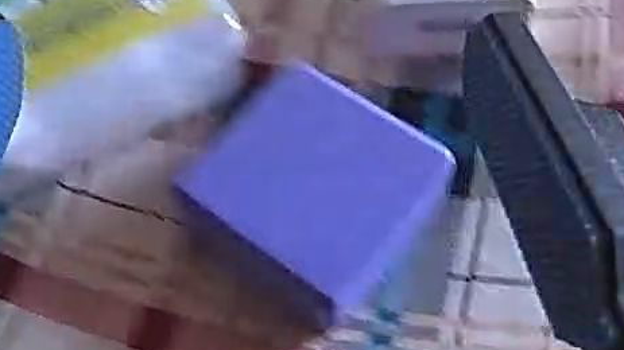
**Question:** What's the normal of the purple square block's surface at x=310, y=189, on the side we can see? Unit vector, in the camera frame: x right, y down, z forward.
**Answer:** x=-0.03, y=-0.39, z=-0.92

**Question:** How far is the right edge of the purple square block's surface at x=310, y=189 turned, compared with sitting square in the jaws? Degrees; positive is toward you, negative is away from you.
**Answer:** 6

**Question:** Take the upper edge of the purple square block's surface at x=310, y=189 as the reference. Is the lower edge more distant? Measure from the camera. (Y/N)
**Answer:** N

